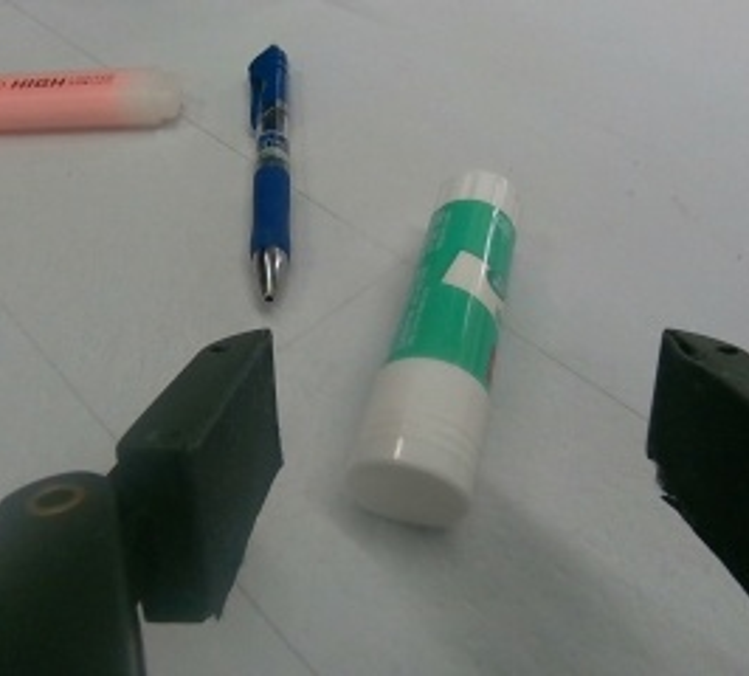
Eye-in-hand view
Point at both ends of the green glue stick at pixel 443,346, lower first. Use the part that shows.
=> 401,521 and 485,171
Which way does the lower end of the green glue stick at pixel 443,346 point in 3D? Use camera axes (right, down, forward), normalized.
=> (-0.25, 0.74, -0.62)
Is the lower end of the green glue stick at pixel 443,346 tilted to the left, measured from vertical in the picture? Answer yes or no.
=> yes
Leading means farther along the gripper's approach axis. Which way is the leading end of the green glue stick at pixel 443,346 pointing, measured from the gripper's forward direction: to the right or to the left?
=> to the right
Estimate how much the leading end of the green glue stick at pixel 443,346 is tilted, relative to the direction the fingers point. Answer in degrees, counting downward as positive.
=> -32
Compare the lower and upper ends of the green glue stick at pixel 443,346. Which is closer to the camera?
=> the lower end
